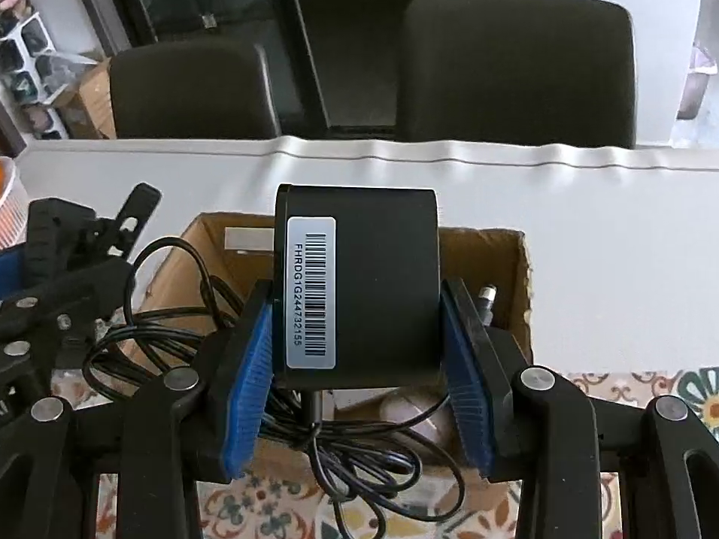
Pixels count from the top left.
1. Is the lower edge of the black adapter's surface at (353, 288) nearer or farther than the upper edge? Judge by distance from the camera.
Nearer
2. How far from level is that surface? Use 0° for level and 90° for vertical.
27 deg
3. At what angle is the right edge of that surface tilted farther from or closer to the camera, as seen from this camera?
Farther by 1 deg
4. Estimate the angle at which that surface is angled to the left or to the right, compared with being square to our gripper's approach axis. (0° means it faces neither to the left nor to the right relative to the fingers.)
Right by 2 deg
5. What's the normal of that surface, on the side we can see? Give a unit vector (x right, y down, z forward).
x=0.04, y=-0.20, z=-0.98
